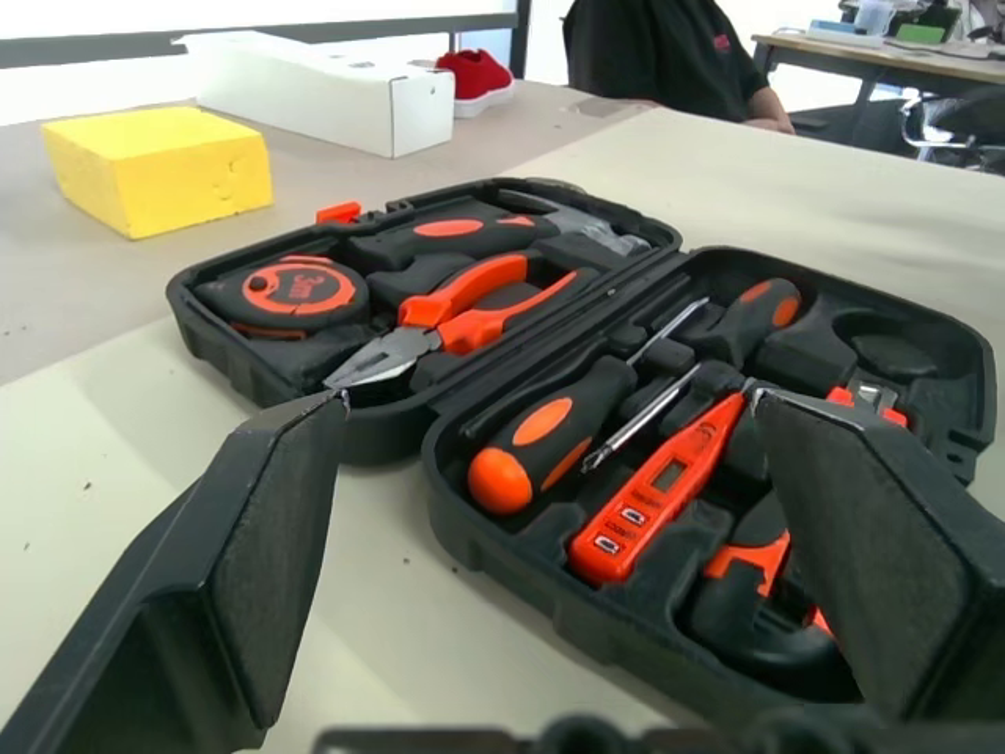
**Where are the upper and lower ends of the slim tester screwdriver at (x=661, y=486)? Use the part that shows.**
(x=743, y=394) and (x=580, y=575)

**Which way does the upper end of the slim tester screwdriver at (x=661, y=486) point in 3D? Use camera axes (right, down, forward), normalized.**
[0.63, -0.39, 0.67]

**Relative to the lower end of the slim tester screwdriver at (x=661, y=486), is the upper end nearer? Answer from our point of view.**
No.

